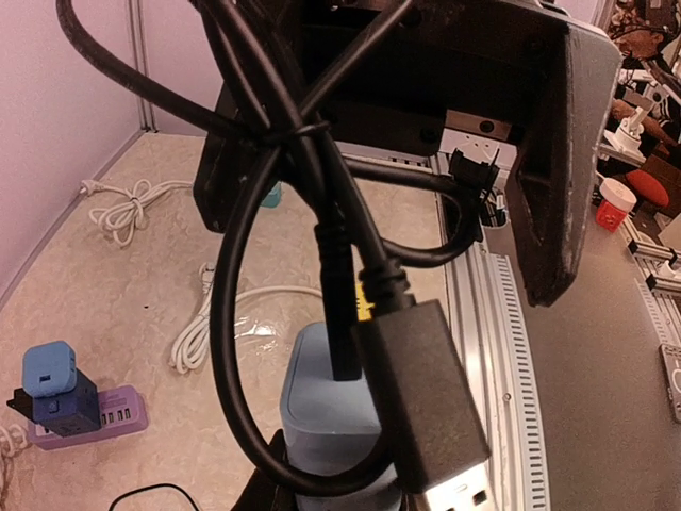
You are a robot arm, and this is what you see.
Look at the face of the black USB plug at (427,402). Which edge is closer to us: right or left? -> Left
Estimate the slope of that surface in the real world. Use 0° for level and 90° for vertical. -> 18°
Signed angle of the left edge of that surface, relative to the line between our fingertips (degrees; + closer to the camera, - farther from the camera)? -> 17
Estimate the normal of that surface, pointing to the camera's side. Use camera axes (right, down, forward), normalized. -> [0.28, -0.45, -0.85]
